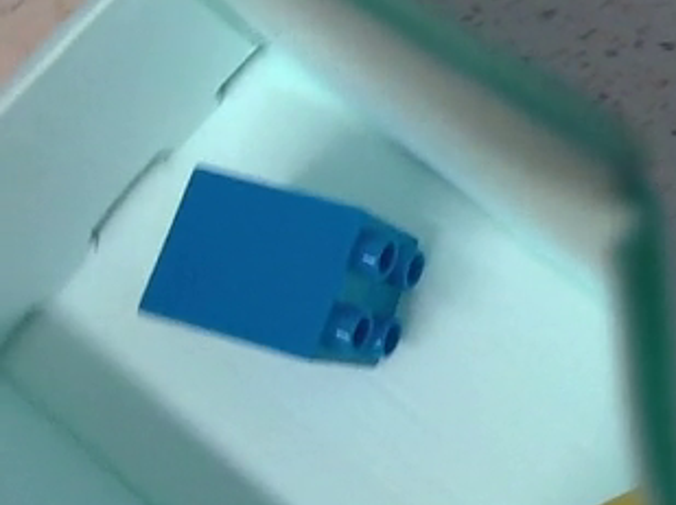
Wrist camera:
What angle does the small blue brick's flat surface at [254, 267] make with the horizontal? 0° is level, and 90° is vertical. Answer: 4°
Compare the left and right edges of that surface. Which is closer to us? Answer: the right edge
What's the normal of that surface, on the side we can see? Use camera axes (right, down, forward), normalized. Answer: (-0.37, -0.09, -0.92)
